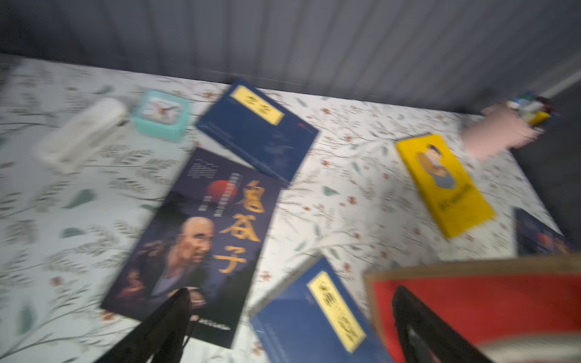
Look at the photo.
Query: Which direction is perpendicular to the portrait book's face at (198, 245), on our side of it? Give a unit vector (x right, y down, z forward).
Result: [0.28, -0.41, -0.87]
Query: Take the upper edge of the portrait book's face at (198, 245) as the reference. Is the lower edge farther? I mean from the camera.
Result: no
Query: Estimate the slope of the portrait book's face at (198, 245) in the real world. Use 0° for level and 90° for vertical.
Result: 1 degree
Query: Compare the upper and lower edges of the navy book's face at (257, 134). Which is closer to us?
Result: lower
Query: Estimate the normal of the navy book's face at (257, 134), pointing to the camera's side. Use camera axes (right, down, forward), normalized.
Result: [0.27, -0.36, -0.89]
